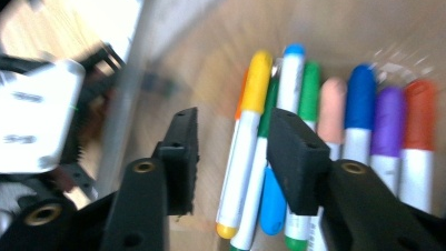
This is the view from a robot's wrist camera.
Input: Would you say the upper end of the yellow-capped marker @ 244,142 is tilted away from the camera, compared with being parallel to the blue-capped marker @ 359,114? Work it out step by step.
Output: Ends: upper 263,51; lower 224,238
Axis, lower to upper (right, down, forward): [0.20, -0.98, -0.08]
Other ends: upper 363,64; lower 355,162
Other axis, lower to upper: [0.15, -0.98, 0.11]
Result: no
